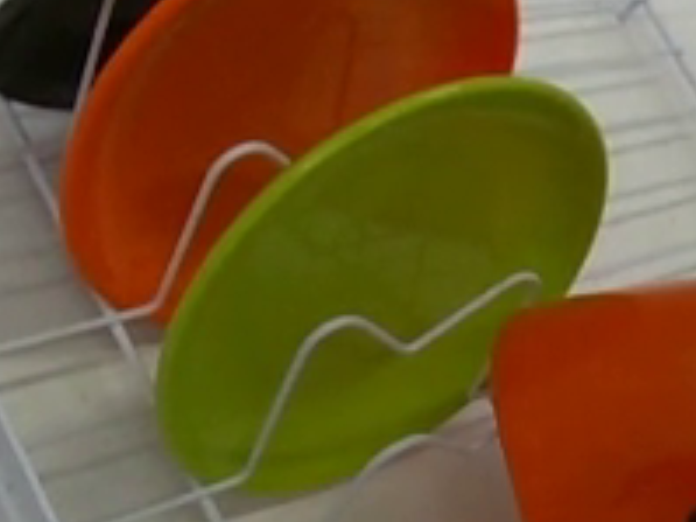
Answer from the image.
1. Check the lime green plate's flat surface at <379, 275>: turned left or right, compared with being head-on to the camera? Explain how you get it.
Normal (right, down, forward): (0.56, 0.60, -0.57)
Result: right
